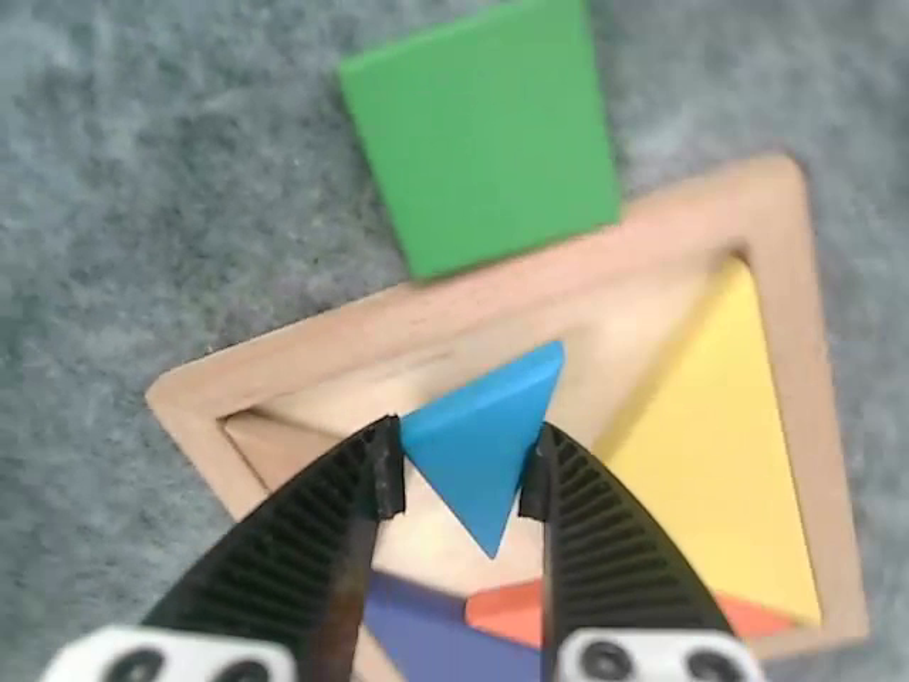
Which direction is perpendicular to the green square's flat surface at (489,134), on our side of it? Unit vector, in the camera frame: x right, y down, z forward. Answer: x=-0.03, y=0.48, z=-0.87
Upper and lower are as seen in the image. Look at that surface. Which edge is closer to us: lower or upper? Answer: Upper.
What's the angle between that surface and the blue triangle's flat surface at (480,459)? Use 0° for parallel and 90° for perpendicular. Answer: 3 degrees.
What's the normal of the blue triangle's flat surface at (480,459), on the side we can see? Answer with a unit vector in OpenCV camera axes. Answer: x=0.03, y=0.50, z=-0.87
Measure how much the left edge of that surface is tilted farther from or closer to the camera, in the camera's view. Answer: Closer by 5 degrees.
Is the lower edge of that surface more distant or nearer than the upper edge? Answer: More distant.
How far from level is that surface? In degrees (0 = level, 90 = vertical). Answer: 4 degrees.
